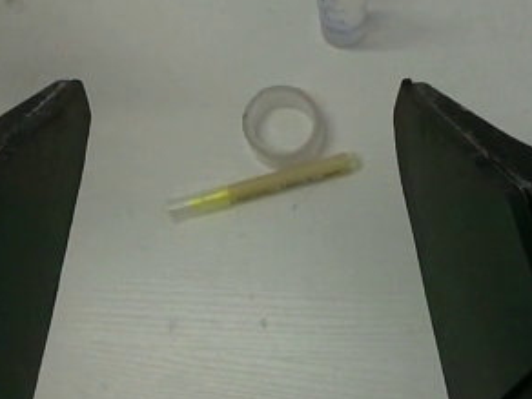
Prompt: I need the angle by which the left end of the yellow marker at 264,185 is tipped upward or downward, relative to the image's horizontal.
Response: 16 deg downward

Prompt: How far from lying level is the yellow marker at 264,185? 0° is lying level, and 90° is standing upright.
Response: 3 deg

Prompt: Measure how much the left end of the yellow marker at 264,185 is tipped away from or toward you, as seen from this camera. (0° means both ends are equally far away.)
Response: 5 deg away from me

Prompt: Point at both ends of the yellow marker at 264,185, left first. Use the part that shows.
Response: 169,212 and 358,158

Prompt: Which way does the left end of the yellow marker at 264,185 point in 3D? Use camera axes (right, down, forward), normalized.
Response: [-0.96, 0.27, 0.09]

